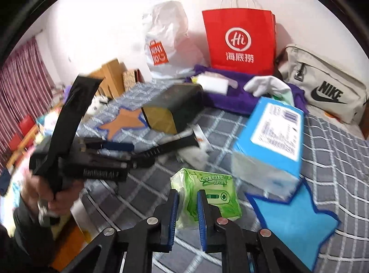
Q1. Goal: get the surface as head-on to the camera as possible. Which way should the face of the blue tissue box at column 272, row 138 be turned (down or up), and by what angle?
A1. turn it 48 deg down

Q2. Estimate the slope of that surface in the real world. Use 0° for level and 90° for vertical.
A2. 2 deg

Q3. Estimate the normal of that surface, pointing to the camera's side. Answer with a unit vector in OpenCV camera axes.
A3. (-0.20, -0.73, -0.66)

